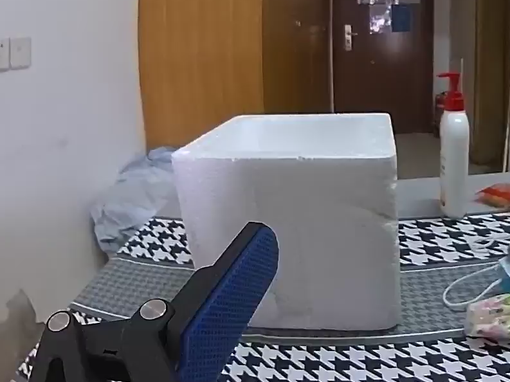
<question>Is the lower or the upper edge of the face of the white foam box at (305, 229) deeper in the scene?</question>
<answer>Lower.</answer>
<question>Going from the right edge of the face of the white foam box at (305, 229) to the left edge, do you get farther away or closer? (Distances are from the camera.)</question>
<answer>Farther away.</answer>
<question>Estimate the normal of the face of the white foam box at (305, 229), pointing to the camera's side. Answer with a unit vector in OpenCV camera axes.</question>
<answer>(-0.28, 0.37, -0.89)</answer>
